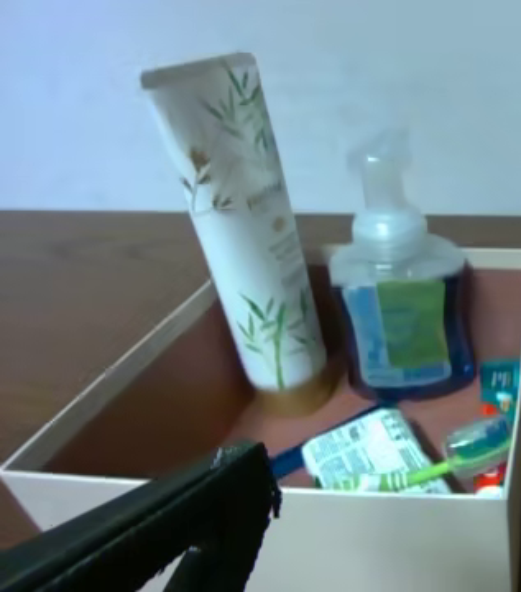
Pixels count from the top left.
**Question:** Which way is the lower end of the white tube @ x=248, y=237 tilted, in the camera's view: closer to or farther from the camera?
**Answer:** farther

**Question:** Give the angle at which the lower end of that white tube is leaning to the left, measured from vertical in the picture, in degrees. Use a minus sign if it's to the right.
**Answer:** -15

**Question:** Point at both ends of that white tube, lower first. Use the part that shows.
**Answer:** x=292, y=398 and x=201, y=57

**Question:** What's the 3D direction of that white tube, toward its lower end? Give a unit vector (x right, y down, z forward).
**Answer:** x=0.22, y=0.90, z=0.36

